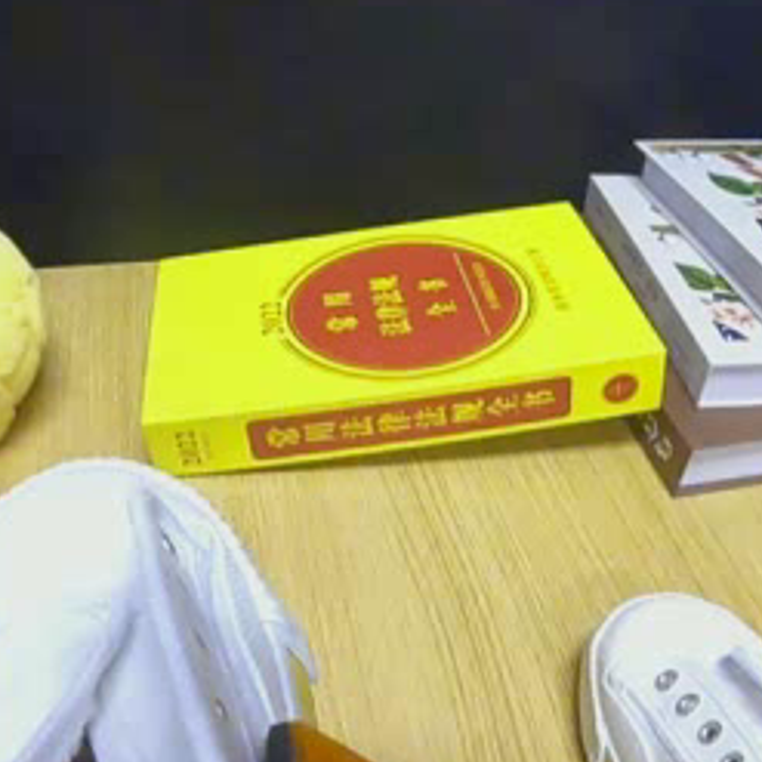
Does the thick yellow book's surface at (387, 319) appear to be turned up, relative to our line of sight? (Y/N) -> Y
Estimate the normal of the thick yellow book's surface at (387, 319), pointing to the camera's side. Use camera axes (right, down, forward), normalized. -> (-0.08, -0.74, -0.67)
